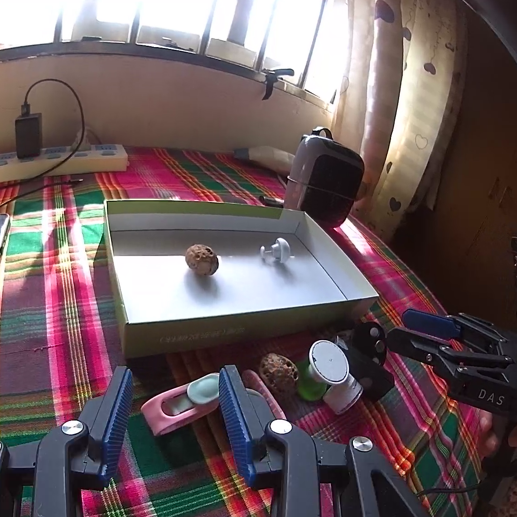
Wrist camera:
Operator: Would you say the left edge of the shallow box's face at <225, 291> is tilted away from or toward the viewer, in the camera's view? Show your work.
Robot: Normal (right, down, forward): [0.37, -0.76, -0.53]
Result: Toward
